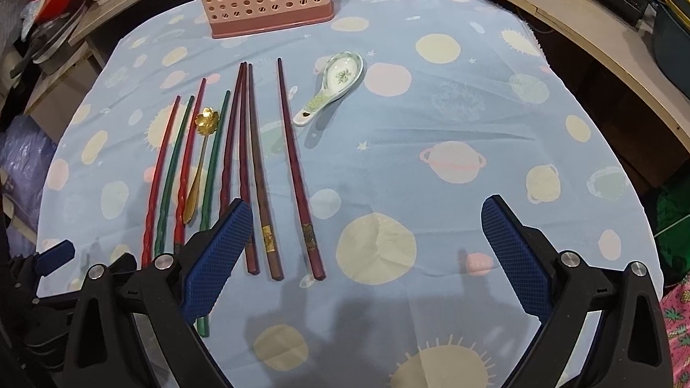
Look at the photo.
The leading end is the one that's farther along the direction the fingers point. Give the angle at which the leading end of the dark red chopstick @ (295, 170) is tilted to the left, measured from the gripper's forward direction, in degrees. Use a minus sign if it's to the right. 21
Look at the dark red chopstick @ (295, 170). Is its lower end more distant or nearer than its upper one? Nearer
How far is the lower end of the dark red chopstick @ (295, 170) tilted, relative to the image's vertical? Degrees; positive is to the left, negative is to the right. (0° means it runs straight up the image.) -10
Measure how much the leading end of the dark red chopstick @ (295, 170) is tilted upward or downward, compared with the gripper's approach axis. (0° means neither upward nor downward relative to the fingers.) Up by 33°
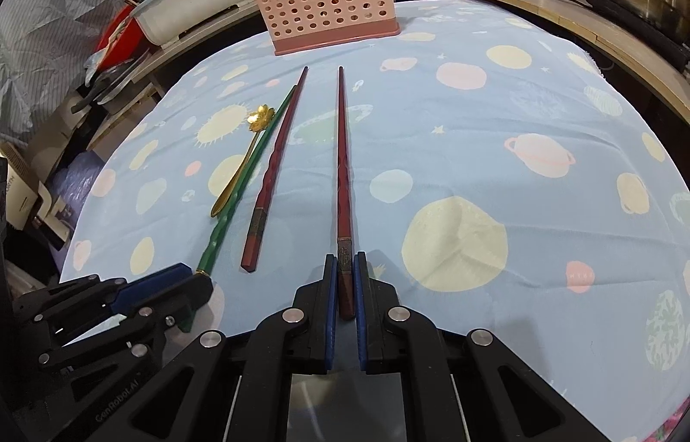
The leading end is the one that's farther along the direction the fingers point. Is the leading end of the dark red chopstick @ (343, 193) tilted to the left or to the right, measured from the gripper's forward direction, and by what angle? Left by 2°
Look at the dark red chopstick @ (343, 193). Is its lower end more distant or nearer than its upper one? Nearer
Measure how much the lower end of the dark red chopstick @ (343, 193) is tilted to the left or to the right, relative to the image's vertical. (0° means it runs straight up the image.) Right by 1°
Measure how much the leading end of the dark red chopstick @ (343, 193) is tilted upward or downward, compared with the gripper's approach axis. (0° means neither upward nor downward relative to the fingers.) Up by 36°
